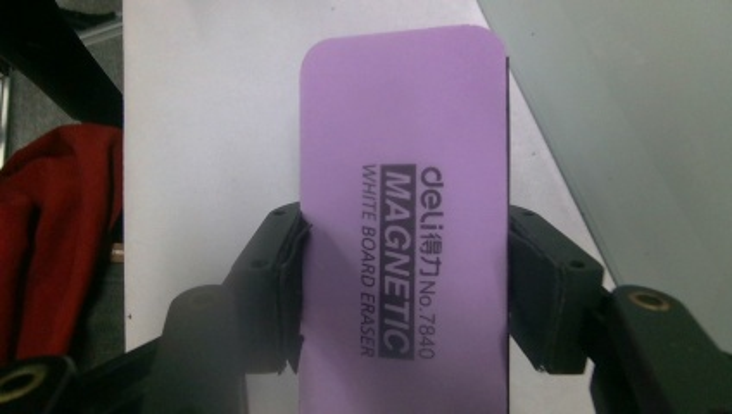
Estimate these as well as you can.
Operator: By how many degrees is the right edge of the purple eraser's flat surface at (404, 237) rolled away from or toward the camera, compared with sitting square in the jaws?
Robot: 14° toward
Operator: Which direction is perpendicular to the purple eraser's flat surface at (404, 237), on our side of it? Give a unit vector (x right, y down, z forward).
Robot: [-0.23, -0.03, -0.97]
